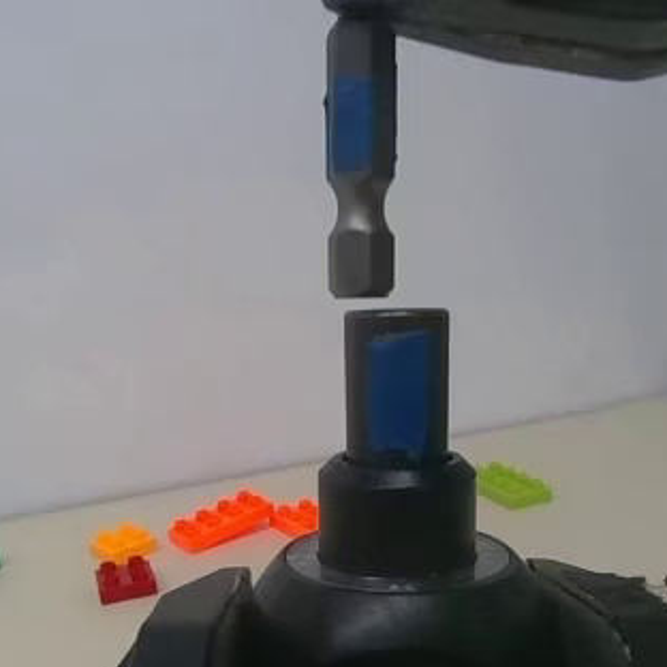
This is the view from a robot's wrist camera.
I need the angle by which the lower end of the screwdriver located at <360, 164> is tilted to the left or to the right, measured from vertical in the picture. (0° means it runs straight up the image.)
0°.

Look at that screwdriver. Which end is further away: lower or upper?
The upper end.

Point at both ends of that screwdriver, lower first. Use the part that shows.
<359, 298> and <361, 15>

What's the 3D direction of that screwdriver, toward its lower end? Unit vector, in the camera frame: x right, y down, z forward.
(-0.01, 0.93, -0.38)

